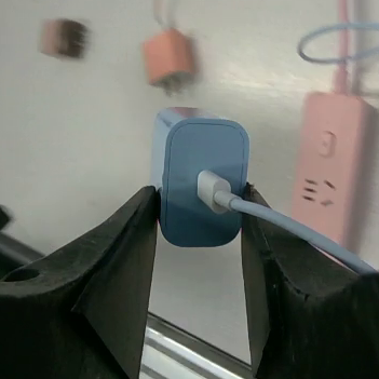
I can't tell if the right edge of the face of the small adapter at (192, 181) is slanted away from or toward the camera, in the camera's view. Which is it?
away from the camera

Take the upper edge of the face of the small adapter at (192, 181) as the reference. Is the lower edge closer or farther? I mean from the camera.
farther

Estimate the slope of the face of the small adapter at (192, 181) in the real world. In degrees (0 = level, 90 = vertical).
44°

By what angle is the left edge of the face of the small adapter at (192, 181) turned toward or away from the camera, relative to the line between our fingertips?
12° toward the camera

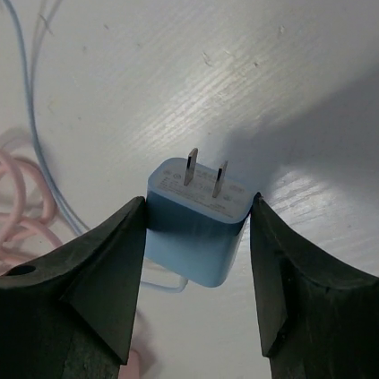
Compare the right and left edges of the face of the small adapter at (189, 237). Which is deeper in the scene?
the left edge

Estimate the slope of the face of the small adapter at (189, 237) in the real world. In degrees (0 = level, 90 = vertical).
12°

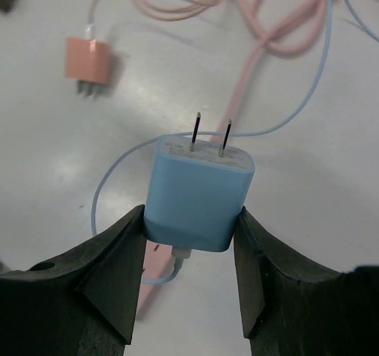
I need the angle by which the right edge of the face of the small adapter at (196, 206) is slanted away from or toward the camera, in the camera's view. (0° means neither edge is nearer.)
2° toward the camera

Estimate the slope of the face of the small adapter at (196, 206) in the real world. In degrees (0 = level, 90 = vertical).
31°

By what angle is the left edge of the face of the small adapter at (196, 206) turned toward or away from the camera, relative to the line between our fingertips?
0°

